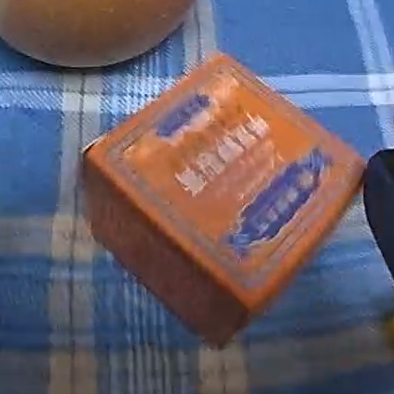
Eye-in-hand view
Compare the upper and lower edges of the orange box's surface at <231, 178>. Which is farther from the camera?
The upper edge

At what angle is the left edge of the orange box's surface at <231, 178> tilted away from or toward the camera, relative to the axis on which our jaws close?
6° toward the camera

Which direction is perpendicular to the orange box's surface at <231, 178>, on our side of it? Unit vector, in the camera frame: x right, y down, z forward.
x=0.14, y=-0.36, z=-0.92

